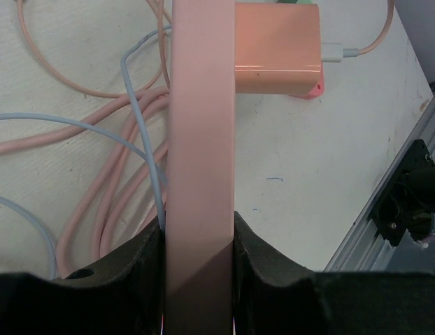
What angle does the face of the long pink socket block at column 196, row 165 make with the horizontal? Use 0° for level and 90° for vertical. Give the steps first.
Normal (right, down, forward): x=0.01, y=-0.09, z=-1.00
Up: x=0.50, y=-0.10, z=-0.86
Result: 30°
